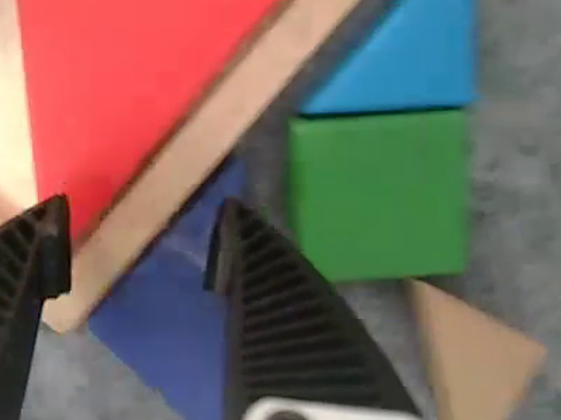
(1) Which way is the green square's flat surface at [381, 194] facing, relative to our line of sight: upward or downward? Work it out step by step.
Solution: Normal (right, down, forward): x=0.24, y=0.30, z=-0.92
Result: Down.
